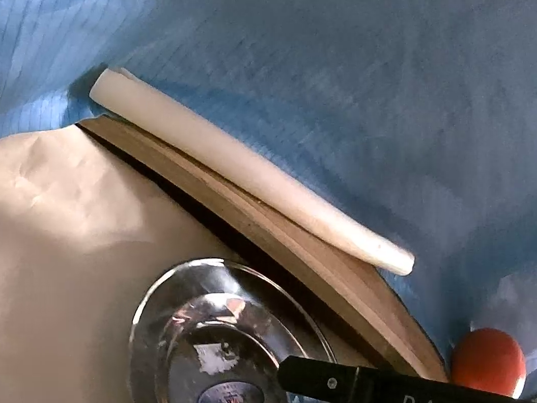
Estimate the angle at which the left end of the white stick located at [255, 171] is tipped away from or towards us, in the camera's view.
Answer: Towards by 24°
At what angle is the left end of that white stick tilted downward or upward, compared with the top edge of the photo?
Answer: Up by 33°
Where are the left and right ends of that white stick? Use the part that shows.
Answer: [93, 86] and [401, 283]
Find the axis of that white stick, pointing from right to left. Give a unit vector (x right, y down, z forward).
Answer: x=-0.77, y=-0.50, z=-0.39
